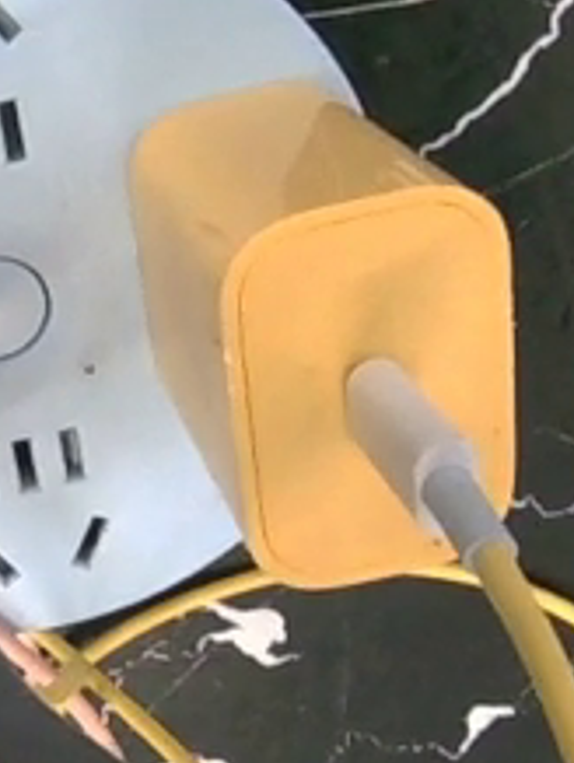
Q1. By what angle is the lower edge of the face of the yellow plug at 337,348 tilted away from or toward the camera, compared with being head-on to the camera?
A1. Away by 22 degrees

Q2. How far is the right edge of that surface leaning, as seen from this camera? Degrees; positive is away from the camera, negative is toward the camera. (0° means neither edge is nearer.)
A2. 19

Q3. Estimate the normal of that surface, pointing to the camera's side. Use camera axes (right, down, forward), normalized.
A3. [0.28, 0.37, -0.89]

